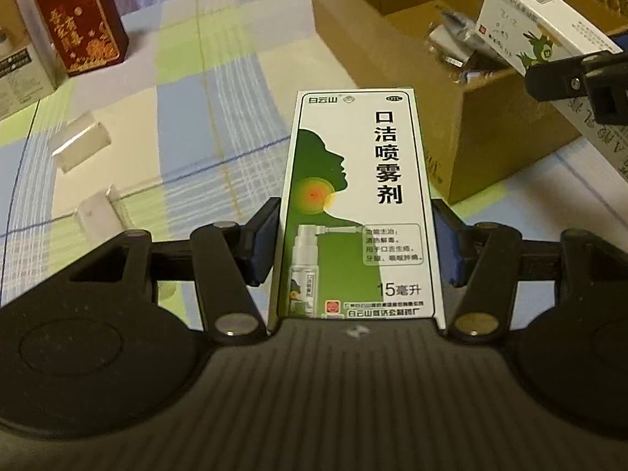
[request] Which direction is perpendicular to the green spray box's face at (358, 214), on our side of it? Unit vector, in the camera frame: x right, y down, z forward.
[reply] (-0.10, -0.49, -0.87)
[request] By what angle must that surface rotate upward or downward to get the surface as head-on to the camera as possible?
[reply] turn it downward by 32 degrees
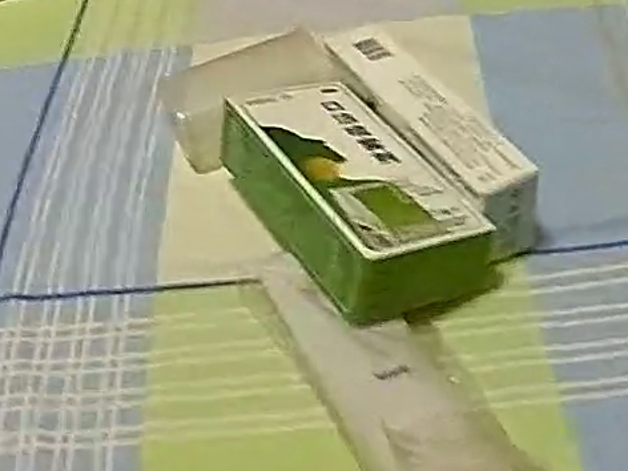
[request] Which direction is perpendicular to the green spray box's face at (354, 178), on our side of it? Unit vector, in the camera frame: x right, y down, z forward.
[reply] (0.12, -0.79, -0.60)
